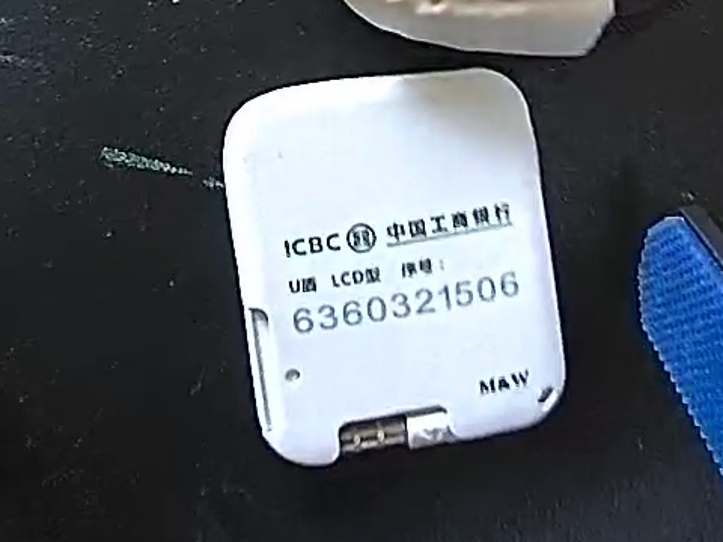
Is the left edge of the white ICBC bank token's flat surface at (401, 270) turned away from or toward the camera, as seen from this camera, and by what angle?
Toward by 11°

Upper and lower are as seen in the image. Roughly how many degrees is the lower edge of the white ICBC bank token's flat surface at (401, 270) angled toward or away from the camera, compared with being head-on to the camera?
Away by 3°

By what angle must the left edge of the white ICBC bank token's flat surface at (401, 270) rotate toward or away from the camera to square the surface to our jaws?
Turn it away from the camera by 2°

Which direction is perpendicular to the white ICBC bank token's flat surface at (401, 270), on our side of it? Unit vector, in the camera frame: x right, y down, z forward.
[0.15, 0.05, -0.99]

